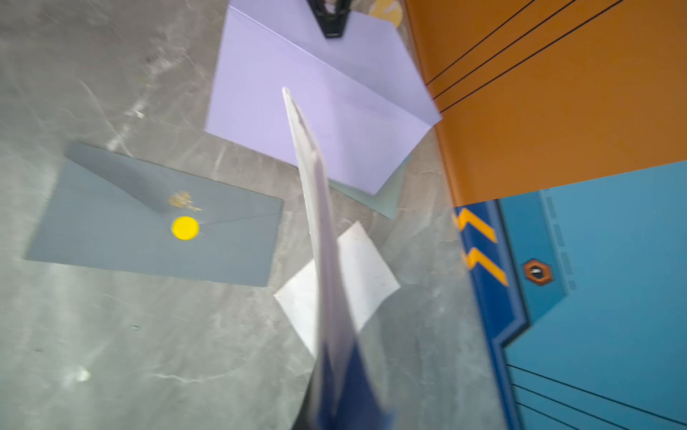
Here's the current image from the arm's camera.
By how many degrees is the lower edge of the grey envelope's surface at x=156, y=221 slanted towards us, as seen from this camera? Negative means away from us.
7
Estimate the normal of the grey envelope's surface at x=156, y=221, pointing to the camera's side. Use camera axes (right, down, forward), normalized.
[0.50, -0.14, -0.85]
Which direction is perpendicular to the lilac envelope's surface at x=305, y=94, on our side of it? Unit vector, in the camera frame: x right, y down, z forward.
[-0.04, 0.82, -0.56]
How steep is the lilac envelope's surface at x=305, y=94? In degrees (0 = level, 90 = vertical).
70°
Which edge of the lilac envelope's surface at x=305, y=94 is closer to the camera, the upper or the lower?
the upper edge
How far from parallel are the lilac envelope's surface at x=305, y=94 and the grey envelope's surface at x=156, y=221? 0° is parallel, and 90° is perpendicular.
70°
